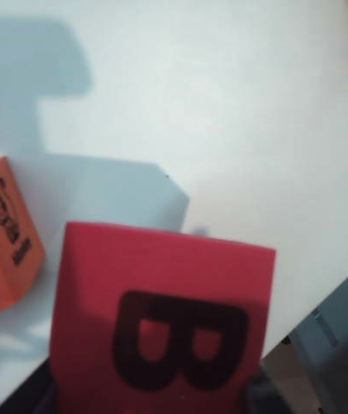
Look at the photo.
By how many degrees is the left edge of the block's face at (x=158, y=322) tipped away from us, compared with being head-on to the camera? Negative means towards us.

5

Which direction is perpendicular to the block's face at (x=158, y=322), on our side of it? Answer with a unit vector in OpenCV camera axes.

[-0.05, -0.02, -1.00]

